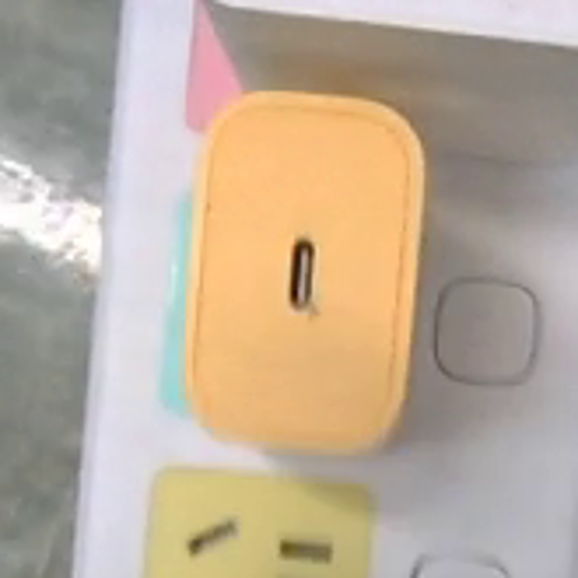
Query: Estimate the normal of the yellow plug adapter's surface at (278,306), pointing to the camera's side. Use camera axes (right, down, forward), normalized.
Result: [-0.12, -0.18, -0.98]
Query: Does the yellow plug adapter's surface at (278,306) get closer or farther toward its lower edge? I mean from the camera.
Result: closer
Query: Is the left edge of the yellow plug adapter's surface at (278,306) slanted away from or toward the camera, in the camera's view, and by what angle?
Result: away by 7 deg
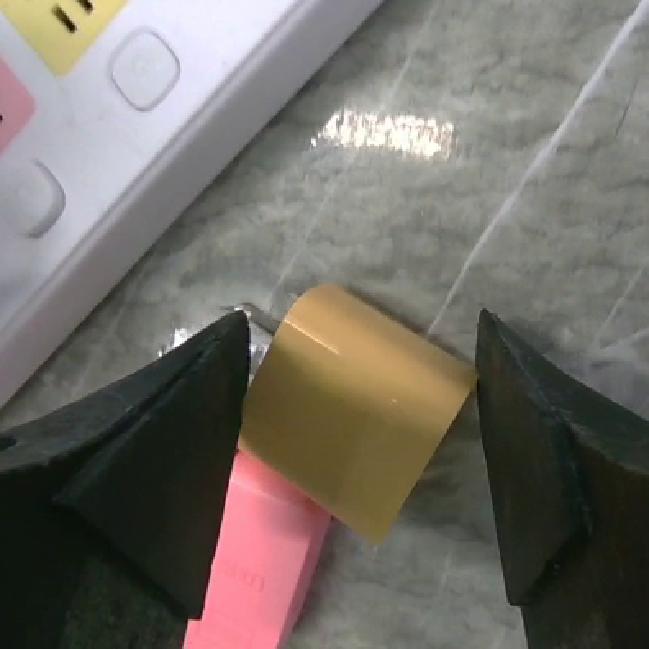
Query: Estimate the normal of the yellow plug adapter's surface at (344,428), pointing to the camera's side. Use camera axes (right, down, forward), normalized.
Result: [-0.36, 0.19, -0.91]
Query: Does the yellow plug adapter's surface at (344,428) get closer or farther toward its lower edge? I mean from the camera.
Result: farther
